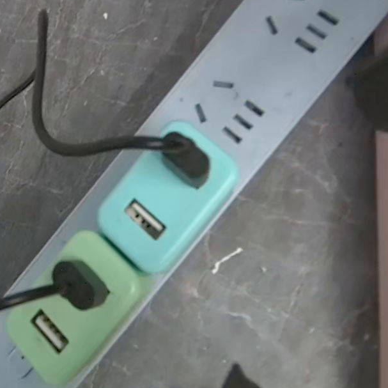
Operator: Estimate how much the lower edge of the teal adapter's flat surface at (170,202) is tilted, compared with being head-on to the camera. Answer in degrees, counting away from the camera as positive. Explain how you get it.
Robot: Normal (right, down, forward): [0.00, -0.11, -0.99]
Result: -5
